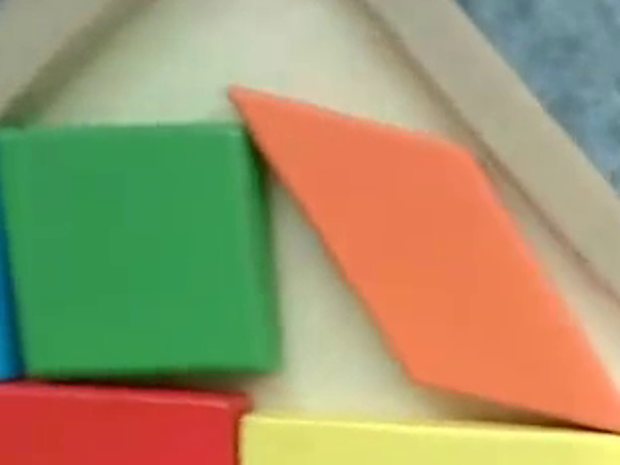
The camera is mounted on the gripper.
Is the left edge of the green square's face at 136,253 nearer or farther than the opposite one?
Farther

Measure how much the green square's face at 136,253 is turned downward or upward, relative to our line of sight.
Up by 1 deg

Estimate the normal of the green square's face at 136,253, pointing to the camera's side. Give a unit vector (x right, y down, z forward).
[-0.32, -0.05, -0.94]

